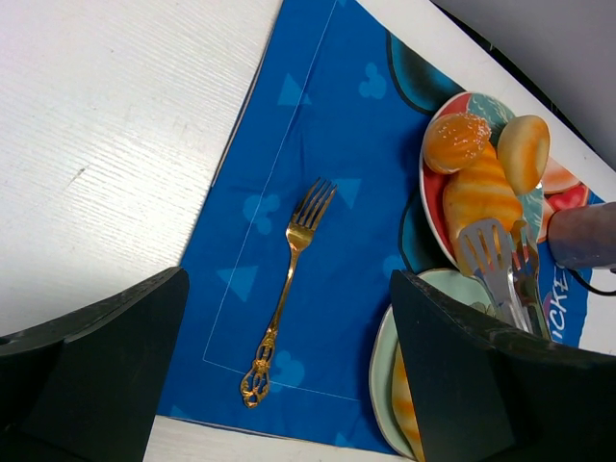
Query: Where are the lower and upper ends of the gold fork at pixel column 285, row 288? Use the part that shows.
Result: column 249, row 407 and column 319, row 177
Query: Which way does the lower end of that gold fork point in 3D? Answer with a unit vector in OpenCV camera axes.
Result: x=-0.28, y=0.94, z=-0.18
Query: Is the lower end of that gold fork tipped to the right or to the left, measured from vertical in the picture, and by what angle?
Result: to the left by 17°
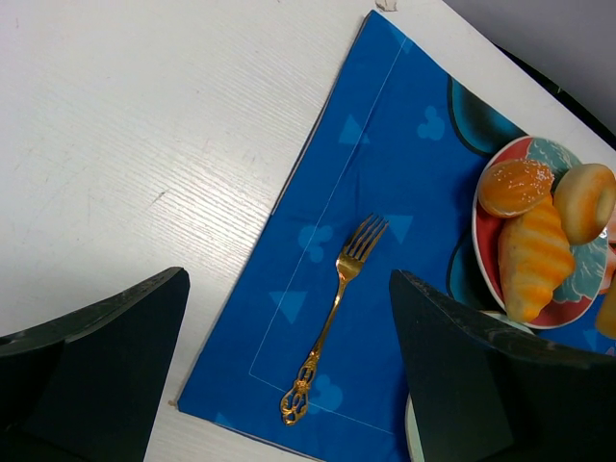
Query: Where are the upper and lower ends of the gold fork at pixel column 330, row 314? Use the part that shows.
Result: column 371, row 213 and column 286, row 424
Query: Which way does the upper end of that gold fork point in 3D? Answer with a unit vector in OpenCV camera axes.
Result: x=0.39, y=-0.90, z=0.19
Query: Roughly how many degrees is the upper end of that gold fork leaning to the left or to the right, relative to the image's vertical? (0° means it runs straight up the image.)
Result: to the right by 22°
